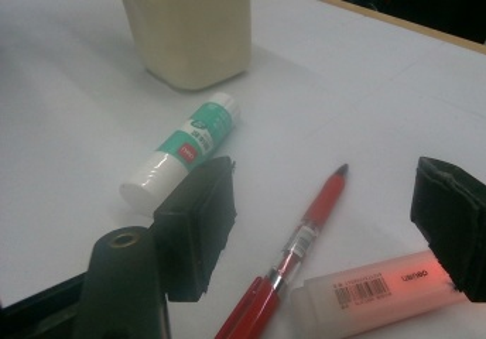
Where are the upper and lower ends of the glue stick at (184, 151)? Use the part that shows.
(234, 100) and (129, 206)
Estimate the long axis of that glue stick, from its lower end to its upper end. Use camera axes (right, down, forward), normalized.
x=0.43, y=-0.62, z=0.66
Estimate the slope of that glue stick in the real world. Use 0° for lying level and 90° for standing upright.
2 degrees
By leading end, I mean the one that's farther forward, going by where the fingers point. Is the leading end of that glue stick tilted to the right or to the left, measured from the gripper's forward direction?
right
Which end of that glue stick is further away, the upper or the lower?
upper
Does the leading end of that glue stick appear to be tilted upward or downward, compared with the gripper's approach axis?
up
